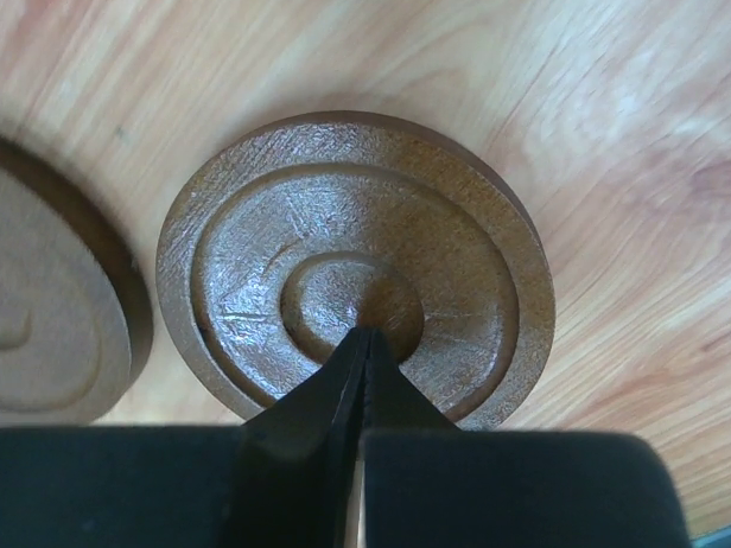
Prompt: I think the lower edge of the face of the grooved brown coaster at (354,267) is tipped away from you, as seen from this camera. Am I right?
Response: Yes.

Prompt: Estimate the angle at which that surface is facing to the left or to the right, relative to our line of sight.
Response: To the left by 12 deg.

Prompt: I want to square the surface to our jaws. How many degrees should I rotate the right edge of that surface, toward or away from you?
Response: Turn it away from me by 7 deg.

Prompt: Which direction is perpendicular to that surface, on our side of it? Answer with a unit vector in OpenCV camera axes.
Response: (-0.16, 0.48, -0.86)

